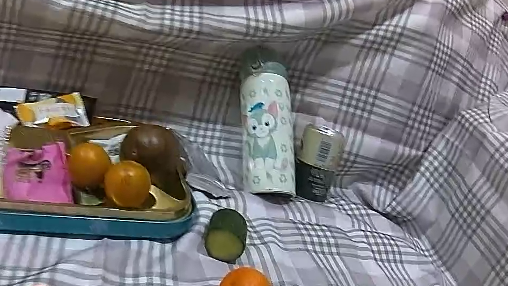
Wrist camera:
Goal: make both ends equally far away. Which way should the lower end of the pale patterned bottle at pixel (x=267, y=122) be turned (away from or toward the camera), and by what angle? turn it 21° away from the camera
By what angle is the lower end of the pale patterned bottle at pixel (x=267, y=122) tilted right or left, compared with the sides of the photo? 4° right
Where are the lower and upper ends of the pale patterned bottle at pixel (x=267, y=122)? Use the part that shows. (x=271, y=197) and (x=259, y=47)
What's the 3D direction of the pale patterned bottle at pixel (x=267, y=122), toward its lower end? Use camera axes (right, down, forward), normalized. [0.04, 0.95, -0.30]
